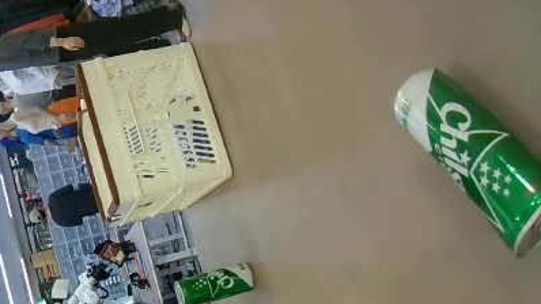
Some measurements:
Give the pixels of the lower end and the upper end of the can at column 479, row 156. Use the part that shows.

column 540, row 240 and column 409, row 78

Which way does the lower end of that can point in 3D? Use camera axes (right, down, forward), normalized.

x=0.42, y=0.65, z=-0.63

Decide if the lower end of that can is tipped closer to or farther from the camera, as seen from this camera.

closer to the camera

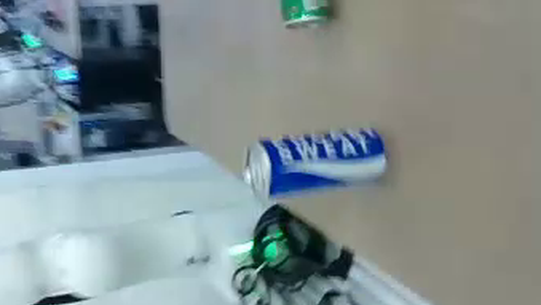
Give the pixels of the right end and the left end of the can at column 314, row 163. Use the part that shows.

column 385, row 150 and column 242, row 175

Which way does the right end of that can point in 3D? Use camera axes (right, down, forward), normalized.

x=0.92, y=-0.14, z=0.37

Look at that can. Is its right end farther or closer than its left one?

farther

